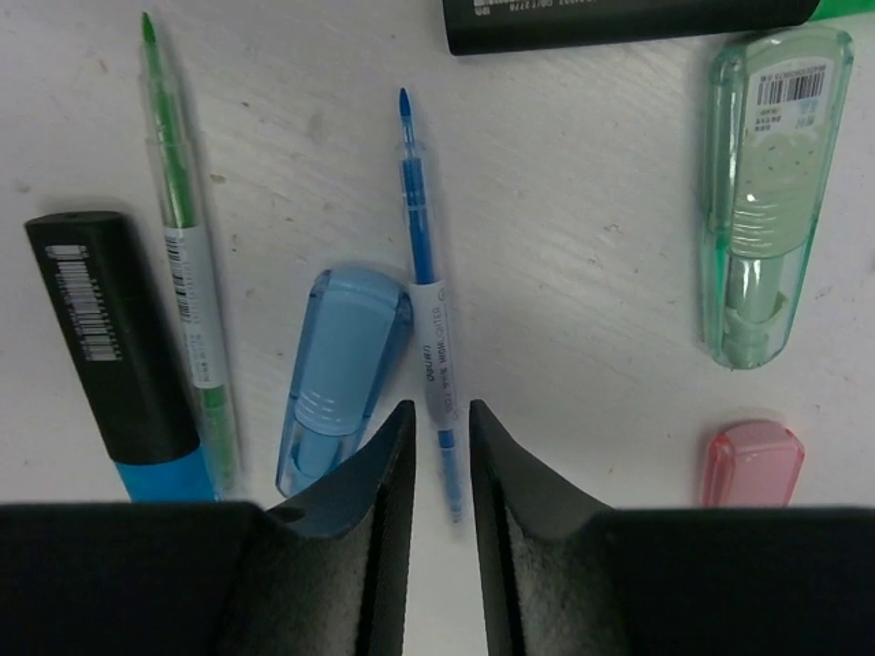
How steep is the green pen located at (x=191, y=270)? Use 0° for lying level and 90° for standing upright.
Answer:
2°.
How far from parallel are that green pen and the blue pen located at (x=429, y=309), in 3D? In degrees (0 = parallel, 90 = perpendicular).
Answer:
9°.
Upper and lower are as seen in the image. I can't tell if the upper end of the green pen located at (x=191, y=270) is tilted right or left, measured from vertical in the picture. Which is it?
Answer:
Left.
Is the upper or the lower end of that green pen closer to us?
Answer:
The upper end.
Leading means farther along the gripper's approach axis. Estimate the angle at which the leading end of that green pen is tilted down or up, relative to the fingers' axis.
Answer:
Up by 67°.
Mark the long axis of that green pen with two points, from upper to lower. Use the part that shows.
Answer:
(x=149, y=13) and (x=229, y=494)
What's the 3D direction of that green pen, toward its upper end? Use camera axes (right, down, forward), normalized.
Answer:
x=0.05, y=-0.89, z=-0.45
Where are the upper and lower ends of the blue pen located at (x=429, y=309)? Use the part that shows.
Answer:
(x=401, y=89) and (x=457, y=521)
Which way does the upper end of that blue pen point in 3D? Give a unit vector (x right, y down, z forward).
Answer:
x=-0.11, y=-0.88, z=-0.46
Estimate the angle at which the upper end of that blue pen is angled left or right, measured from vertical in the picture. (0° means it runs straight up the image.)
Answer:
Left by 7°.
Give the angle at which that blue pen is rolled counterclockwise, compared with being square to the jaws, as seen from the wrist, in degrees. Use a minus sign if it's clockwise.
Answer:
6
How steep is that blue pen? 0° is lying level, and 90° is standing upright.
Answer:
1°.
